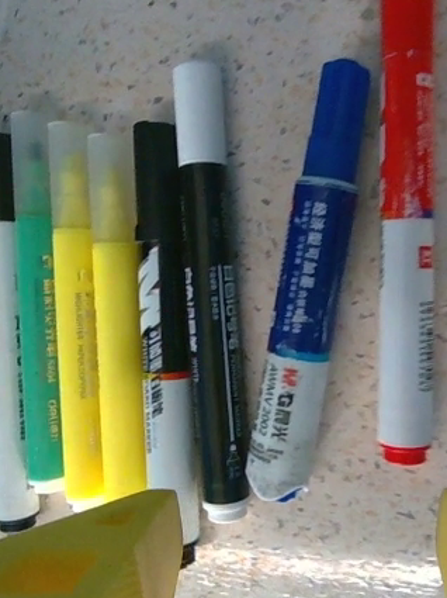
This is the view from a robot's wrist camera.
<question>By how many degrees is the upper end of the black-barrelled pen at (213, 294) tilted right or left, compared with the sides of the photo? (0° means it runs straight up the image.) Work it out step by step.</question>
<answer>Ends: upper (195, 59); lower (231, 521)
Result: 4° left</answer>
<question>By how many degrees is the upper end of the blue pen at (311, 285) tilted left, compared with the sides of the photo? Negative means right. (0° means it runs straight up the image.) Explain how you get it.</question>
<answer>Ends: upper (348, 59); lower (275, 502)
Result: -9</answer>
